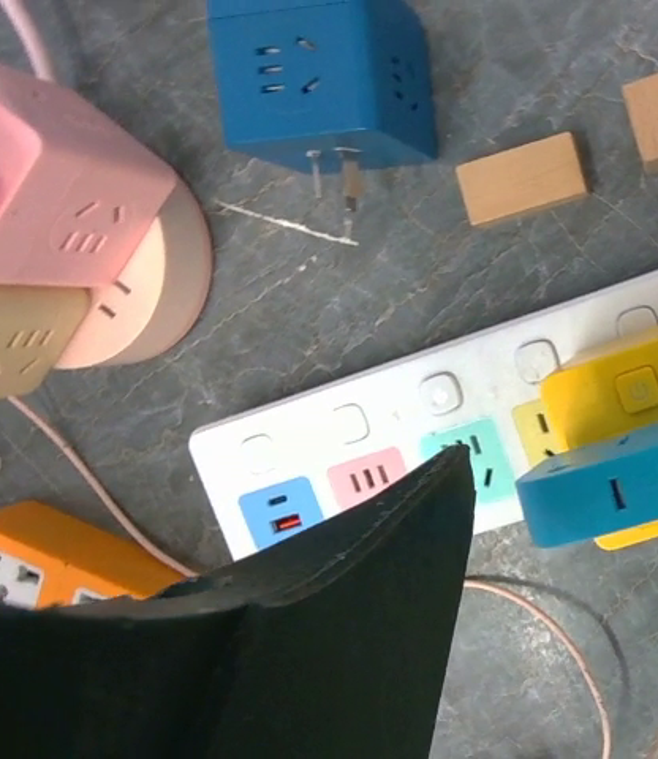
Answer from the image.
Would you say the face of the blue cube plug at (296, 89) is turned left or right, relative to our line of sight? Left
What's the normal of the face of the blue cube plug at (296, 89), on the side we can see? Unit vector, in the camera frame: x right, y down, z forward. x=-0.48, y=0.12, z=-0.87
